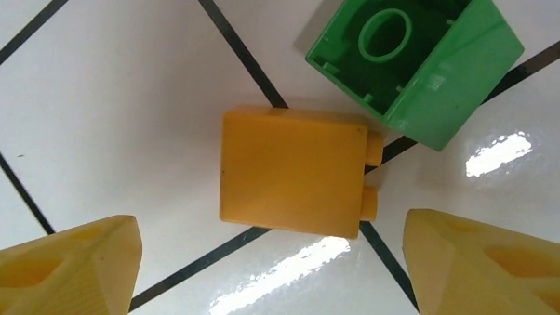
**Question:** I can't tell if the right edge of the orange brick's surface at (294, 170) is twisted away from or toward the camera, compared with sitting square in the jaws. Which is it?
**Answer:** Toward the camera

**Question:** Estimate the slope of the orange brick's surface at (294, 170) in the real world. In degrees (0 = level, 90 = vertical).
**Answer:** 1°

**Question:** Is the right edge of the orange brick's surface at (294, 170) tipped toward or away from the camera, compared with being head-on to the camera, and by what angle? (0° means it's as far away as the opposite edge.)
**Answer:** Toward the camera by 7°

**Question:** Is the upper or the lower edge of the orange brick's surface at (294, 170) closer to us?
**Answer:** The upper edge

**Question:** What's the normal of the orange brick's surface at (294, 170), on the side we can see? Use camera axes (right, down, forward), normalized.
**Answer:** [-0.15, 0.28, -0.95]

